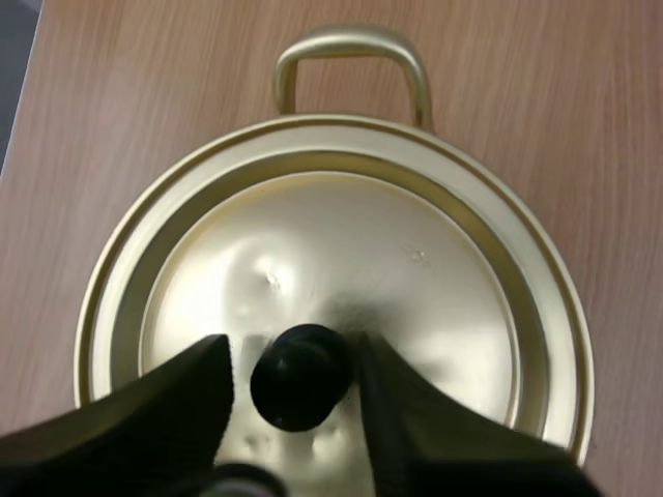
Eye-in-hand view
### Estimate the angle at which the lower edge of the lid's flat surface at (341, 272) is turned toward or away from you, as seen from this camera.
2° toward

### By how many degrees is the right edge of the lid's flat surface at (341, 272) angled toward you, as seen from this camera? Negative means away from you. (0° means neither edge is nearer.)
6

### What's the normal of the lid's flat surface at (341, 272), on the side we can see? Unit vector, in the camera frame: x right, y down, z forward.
(-0.13, -0.09, -0.99)

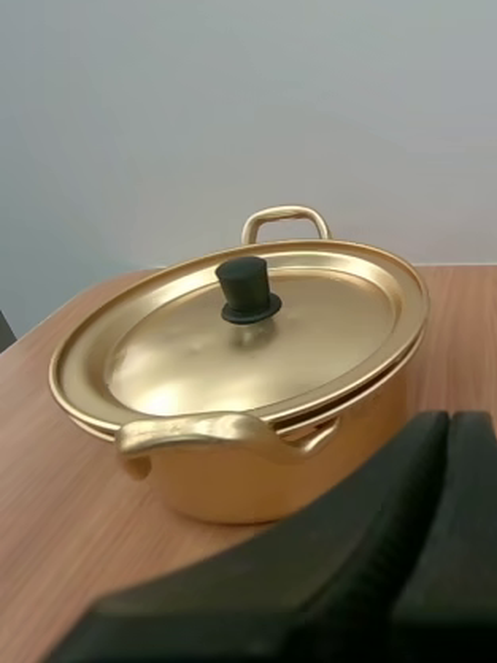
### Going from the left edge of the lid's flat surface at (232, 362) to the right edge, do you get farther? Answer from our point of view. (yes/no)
No

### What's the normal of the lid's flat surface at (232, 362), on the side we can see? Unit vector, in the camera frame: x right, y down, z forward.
(-0.24, -0.85, -0.47)

